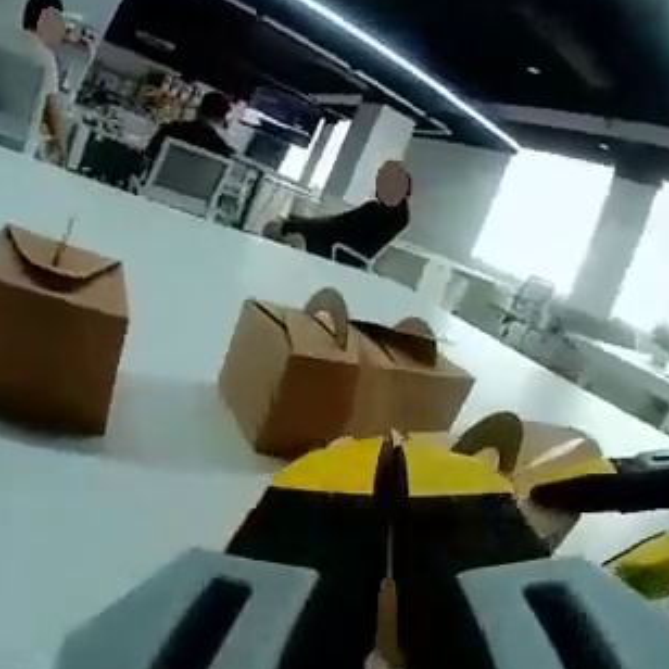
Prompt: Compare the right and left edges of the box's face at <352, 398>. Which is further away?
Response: Right.

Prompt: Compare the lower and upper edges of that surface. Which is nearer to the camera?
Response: Upper.

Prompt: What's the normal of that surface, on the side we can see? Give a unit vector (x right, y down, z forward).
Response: x=0.46, y=0.42, z=-0.78

